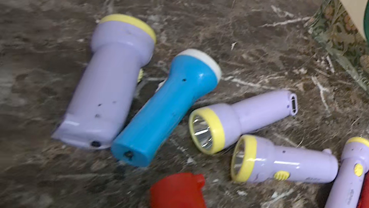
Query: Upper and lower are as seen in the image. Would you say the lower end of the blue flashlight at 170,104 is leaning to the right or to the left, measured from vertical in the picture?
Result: left
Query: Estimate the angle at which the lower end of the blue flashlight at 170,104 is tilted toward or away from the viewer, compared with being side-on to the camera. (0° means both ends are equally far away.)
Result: 28° toward
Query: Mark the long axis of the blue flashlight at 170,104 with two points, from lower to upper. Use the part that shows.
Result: 126,162 and 207,55
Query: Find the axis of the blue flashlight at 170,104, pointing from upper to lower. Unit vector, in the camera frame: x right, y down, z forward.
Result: x=-0.46, y=0.75, z=-0.47
